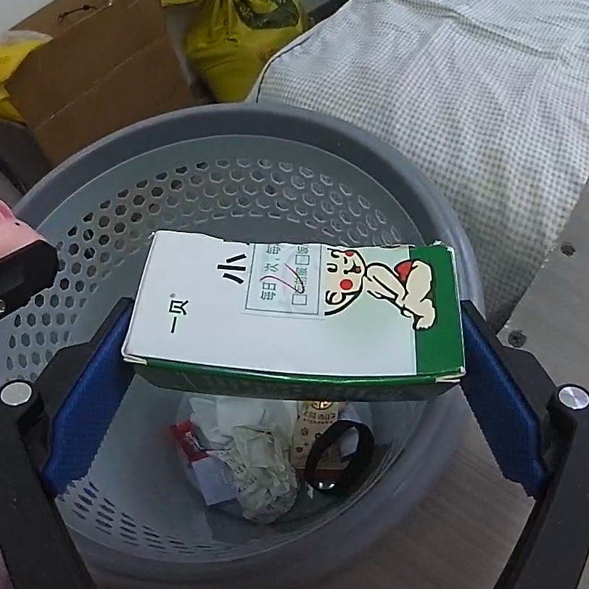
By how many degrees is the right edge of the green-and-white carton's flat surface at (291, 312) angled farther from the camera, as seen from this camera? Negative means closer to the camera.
-2
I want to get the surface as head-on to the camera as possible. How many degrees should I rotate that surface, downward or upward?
Turn it 24 degrees down
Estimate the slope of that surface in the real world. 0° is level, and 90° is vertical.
9 degrees
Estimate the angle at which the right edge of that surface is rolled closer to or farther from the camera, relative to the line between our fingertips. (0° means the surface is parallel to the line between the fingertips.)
2 degrees closer
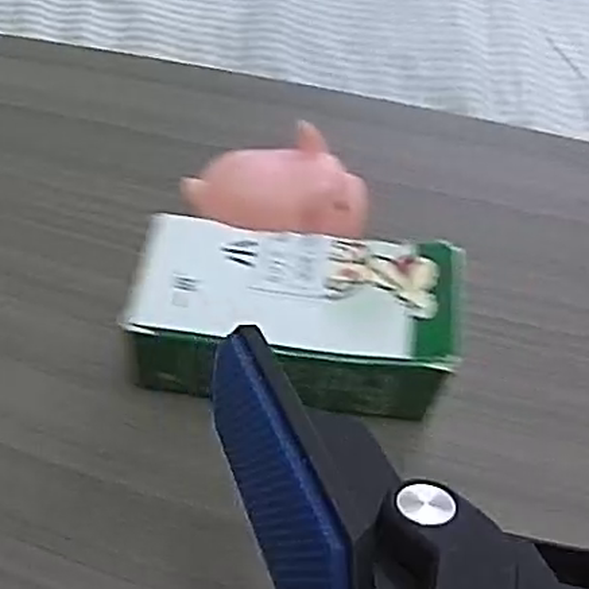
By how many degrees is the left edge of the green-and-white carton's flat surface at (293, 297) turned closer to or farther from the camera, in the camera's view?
4 degrees closer
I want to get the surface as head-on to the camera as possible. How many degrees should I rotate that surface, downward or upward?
Turn it 35 degrees down
